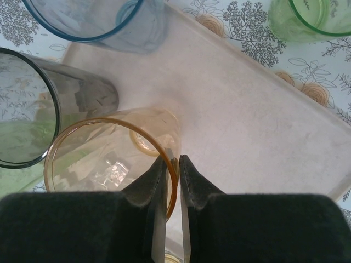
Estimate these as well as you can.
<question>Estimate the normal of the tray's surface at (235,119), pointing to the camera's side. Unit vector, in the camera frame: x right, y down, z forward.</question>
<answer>x=-0.12, y=0.21, z=-0.97</answer>
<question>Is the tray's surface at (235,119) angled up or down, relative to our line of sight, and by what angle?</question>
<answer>down by 9°</answer>
